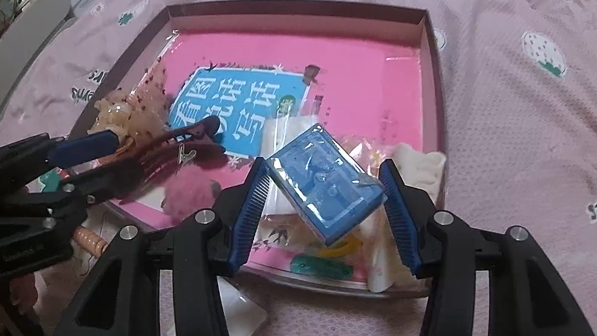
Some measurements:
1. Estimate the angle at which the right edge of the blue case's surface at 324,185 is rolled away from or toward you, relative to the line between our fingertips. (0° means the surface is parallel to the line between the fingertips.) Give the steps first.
Normal (right, down, forward): [-0.19, -0.38, -0.91]
Line between the fingertips: [1.00, 0.01, -0.09]
Result: 6 degrees toward
